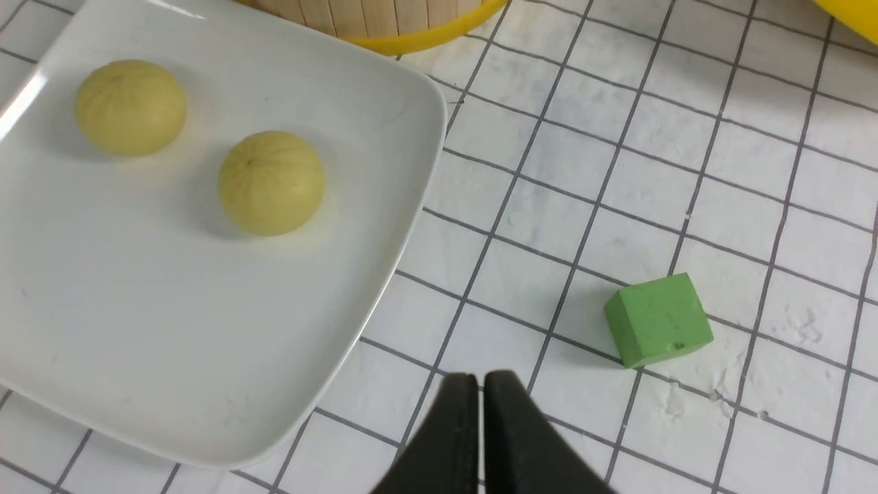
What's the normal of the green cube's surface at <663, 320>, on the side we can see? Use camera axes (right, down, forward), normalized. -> x=-0.06, y=-0.35, z=-0.93
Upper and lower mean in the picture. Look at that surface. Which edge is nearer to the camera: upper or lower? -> lower
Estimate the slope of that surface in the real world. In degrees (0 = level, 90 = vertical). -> 3 degrees
